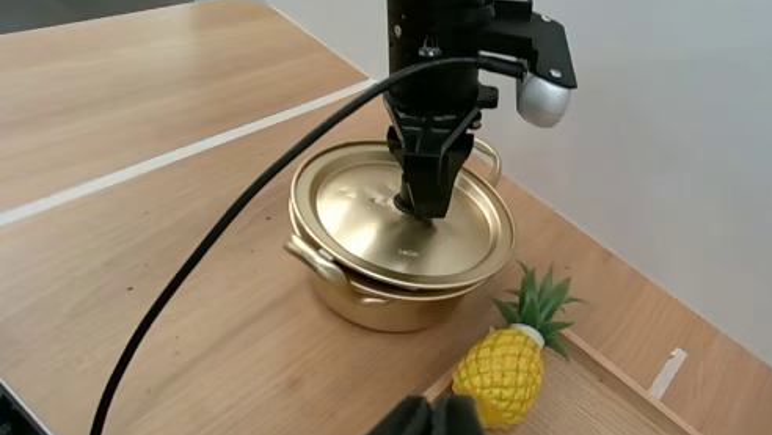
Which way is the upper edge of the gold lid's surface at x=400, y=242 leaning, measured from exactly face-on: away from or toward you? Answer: Away from me.
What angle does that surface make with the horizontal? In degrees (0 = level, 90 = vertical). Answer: 2°.
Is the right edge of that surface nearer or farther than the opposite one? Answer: Farther.
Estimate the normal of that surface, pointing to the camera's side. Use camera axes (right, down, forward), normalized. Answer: (0.19, -0.73, -0.66)
